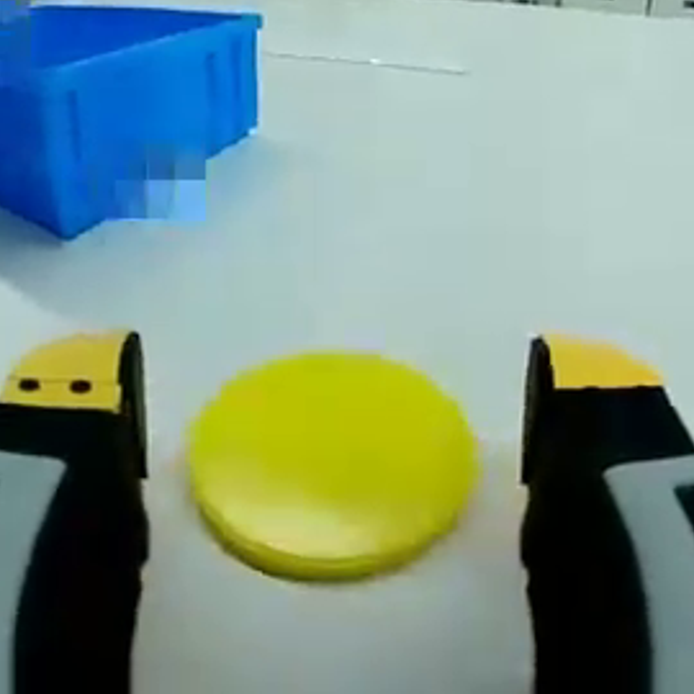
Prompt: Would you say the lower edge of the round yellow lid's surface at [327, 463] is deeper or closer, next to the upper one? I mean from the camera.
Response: closer

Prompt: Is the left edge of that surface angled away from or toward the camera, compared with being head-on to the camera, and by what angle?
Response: away from the camera by 2°

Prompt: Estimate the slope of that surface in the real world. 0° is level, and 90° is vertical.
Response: 2°

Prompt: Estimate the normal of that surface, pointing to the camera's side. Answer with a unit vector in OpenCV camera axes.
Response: [-0.02, -0.72, -0.70]

